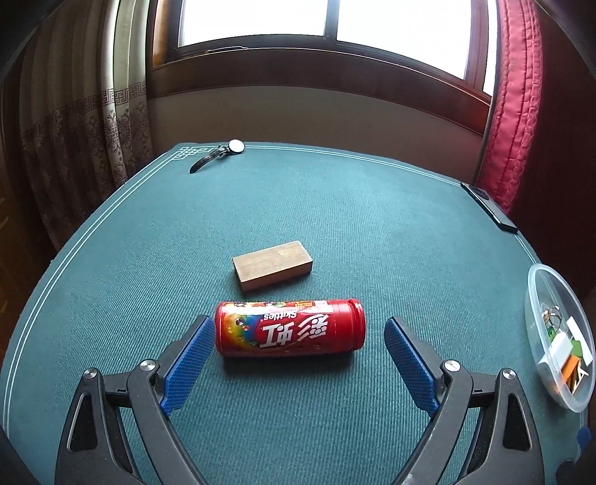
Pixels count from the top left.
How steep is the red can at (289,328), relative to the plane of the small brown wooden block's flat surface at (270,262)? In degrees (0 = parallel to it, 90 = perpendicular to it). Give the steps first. Ends: left (213,331); right (365,320)
Axis, right to left (right, down, forward): [-0.99, 0.03, -0.12]
Other normal: [0.06, -0.74, -0.67]
Result: 0°
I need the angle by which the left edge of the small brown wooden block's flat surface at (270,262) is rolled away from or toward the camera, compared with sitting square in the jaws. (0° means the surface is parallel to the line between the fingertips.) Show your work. Normal (right, down, forward): [0.06, -0.74, -0.67]
Line between the fingertips: [1.00, 0.01, 0.01]
Result: Toward by 3°
